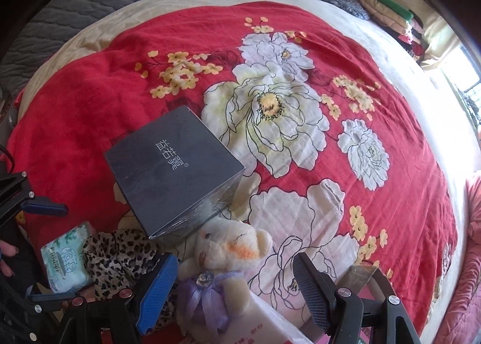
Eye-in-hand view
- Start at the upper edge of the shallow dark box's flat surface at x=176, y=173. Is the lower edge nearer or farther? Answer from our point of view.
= Nearer
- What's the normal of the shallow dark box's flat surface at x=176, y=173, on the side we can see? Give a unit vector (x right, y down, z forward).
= (0.17, -0.45, -0.88)
